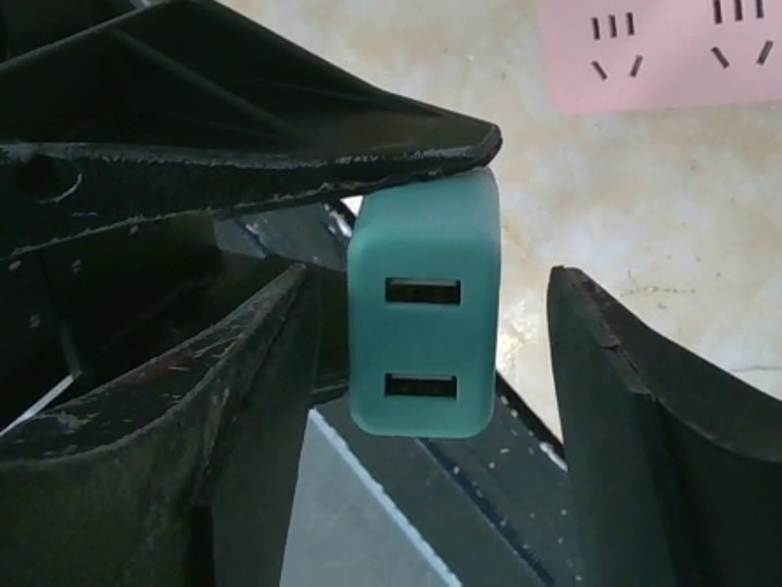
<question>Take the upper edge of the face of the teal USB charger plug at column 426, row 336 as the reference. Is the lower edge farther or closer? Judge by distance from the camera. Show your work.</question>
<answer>Normal (right, down, forward): [-0.11, 0.43, -0.89]
Result: farther</answer>
